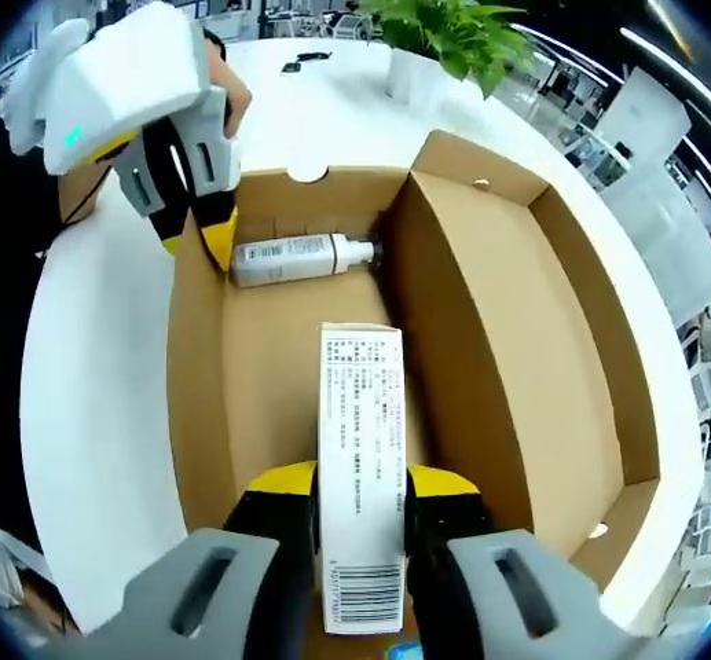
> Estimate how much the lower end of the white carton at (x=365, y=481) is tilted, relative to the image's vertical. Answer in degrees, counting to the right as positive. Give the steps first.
Ends: lower (x=365, y=634); upper (x=363, y=323)
Result: 0
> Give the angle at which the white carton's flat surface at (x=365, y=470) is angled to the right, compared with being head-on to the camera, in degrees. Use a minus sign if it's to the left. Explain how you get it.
Normal (right, down, forward): [0.06, -0.32, -0.95]
Result: 5
